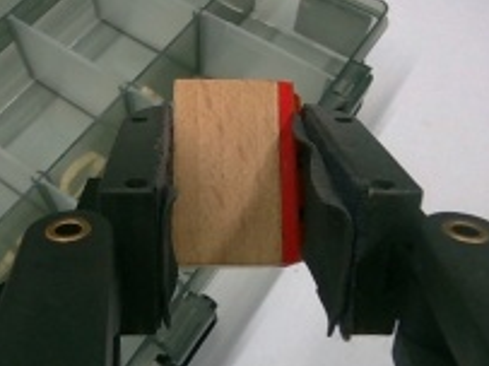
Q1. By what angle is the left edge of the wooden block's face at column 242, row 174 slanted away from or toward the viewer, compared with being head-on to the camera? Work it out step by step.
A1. Normal (right, down, forward): [0.13, -0.18, -0.98]
Result: Toward by 7 degrees

